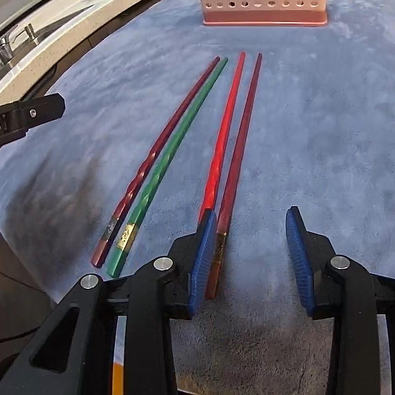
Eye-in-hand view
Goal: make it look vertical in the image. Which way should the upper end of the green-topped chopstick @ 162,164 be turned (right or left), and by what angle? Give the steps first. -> Ends: upper 226,57; lower 111,276
Result: turn it left by 28°
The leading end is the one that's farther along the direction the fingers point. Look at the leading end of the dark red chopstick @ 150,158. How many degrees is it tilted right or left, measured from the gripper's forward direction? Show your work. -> Ends: upper 218,57; lower 95,266
Axis, lower to upper (right, down, forward): [0.38, -0.85, 0.37]
Fingers: [0.20, -0.42, 0.89]
Result: right by 20°
